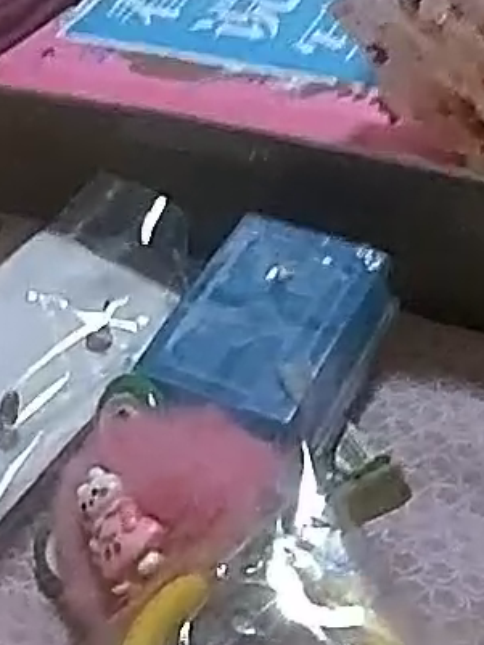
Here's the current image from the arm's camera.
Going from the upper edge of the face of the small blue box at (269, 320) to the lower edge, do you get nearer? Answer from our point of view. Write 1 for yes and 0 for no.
1

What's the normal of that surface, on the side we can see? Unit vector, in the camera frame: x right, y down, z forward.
(-0.10, -0.70, -0.71)

